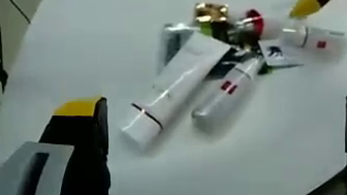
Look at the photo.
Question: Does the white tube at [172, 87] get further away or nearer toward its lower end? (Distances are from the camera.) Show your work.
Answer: Ends: lower [130, 140]; upper [214, 33]
Axis, upper to lower (right, down, forward): (-0.53, 0.72, -0.44)
Result: nearer

